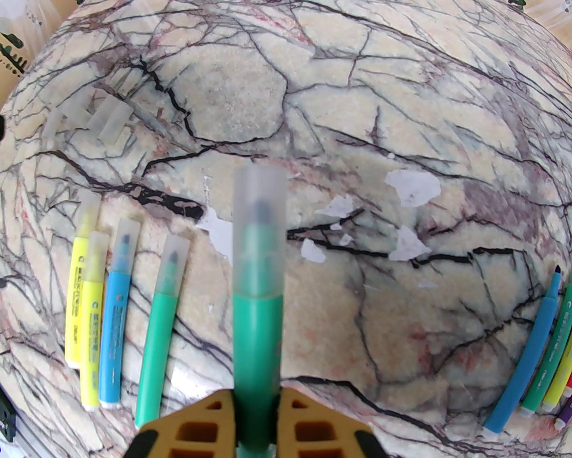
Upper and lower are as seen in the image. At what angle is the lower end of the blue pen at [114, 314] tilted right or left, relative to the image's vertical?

Left by 7°

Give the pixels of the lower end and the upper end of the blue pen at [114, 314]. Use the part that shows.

[108, 408] and [130, 219]

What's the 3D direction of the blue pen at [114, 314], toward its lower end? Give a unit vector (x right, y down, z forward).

(-0.11, 0.96, -0.25)

